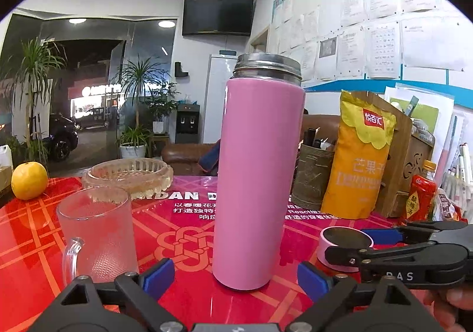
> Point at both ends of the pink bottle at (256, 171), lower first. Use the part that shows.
(239, 289) and (271, 53)
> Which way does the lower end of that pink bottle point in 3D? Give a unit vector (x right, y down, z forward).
(-0.11, 0.98, 0.18)
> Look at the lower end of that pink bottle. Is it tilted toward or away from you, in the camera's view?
away
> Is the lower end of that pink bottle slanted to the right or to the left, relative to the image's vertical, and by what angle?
left by 8 degrees
